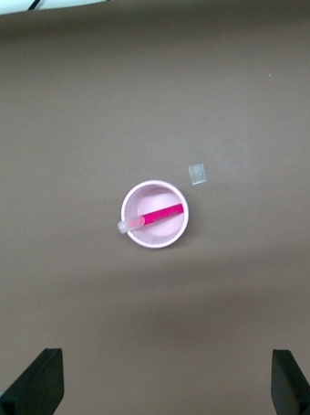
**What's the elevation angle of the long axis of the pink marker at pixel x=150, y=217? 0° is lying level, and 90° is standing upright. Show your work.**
Ends: right x=183, y=207; left x=118, y=228
Axis, left to right (right, down, forward): (0.68, -0.21, 0.71)
Up: (-0.11, 0.03, -0.99)
Result: 51°.

